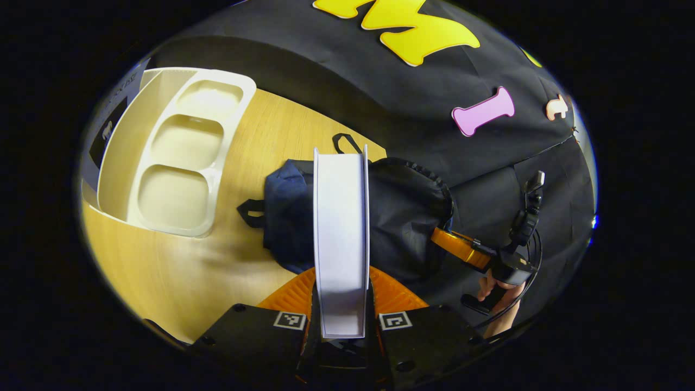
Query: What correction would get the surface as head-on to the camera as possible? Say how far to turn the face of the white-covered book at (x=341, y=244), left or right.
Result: 0 degrees
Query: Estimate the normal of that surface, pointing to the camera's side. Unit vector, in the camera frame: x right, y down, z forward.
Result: [0.04, -0.12, -0.99]
